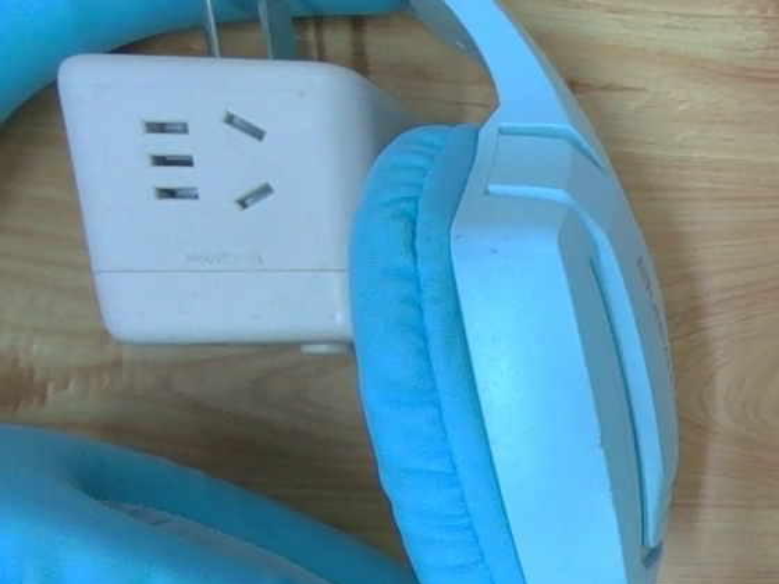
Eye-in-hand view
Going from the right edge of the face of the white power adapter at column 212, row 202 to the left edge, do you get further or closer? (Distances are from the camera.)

Further.

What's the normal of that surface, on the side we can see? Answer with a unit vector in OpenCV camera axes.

x=-0.31, y=-0.05, z=-0.95

